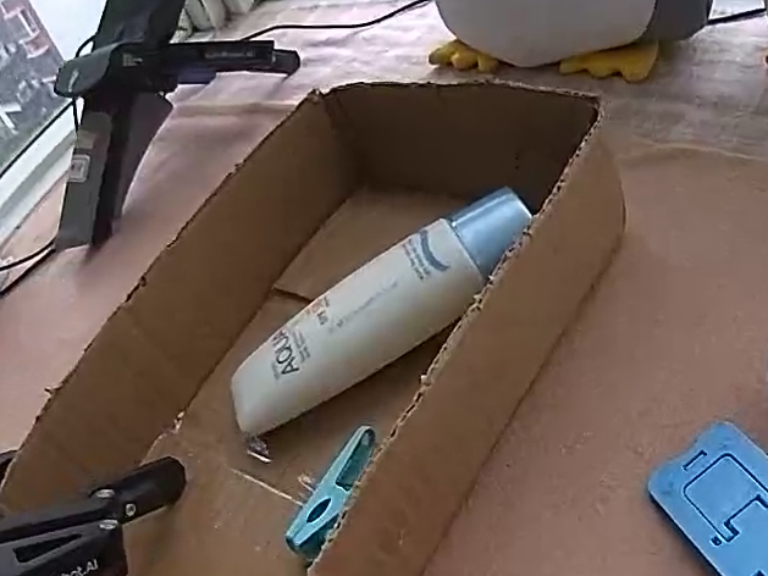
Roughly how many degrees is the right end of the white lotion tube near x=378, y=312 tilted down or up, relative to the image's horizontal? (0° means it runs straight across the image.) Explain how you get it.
Ends: right x=528, y=210; left x=234, y=421
Result: Up by 36 deg
